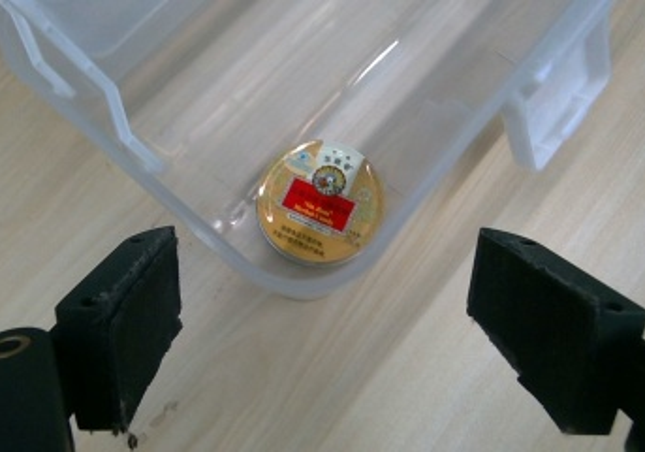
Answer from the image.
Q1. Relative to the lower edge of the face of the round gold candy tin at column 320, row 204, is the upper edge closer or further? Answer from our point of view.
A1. further

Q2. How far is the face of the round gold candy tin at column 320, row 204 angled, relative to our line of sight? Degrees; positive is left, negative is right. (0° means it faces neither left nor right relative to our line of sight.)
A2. -3

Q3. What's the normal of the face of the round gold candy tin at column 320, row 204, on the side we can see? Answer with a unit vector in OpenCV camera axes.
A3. [0.05, -0.24, -0.97]

